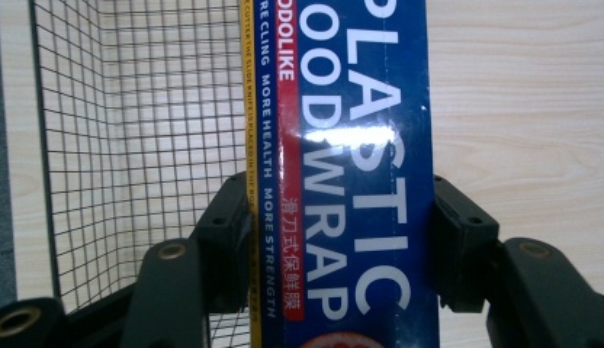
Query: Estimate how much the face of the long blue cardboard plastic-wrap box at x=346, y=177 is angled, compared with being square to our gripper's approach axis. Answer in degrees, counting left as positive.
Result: -8
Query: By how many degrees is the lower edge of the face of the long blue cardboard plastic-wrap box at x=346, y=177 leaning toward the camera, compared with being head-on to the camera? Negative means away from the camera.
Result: 3
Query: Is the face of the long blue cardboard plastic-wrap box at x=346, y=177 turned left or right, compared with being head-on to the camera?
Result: right
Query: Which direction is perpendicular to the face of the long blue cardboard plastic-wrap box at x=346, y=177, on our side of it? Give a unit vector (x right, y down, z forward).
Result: x=0.12, y=-0.06, z=-0.99
